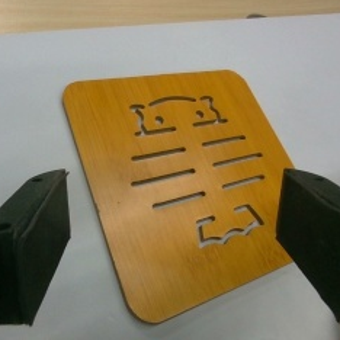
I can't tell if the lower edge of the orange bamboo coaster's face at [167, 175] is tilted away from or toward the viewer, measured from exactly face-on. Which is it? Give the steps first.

Normal (right, down, forward): [0.36, -0.44, -0.82]
Result: toward the viewer

